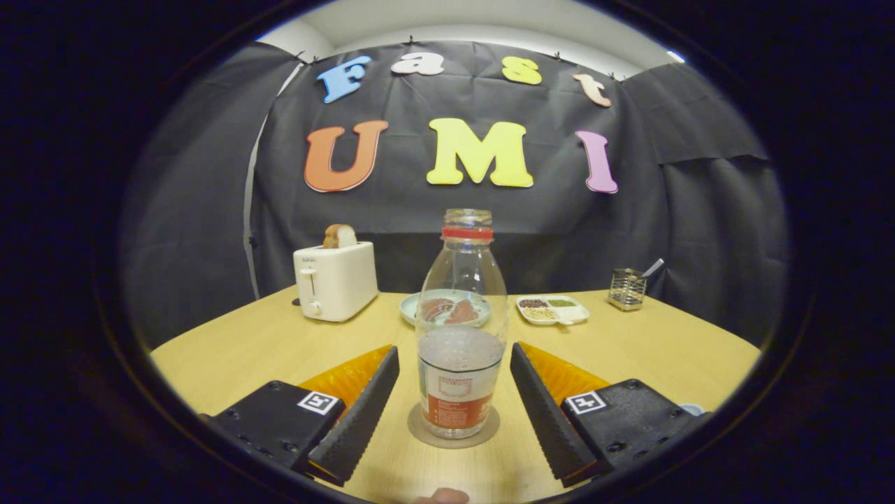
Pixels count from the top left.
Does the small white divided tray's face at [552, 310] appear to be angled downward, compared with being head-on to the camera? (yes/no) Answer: no
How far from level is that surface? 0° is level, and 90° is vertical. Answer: 1°
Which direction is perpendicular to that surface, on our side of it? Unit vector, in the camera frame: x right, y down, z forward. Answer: x=0.00, y=-0.99, z=-0.16
